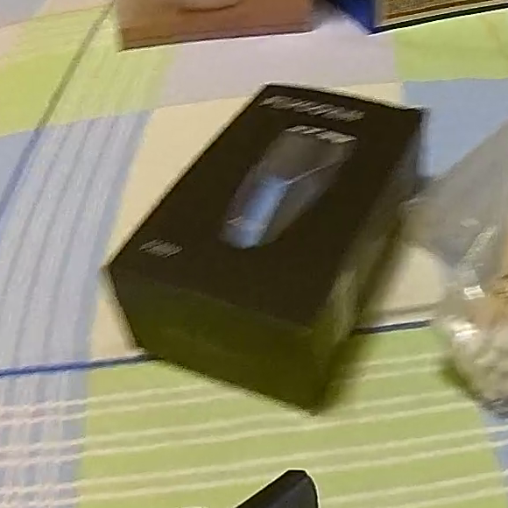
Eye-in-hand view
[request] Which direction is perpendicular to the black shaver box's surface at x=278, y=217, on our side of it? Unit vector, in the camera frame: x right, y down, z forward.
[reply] (-0.12, -0.69, -0.72)
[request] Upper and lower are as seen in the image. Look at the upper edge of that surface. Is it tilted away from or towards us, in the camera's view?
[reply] away
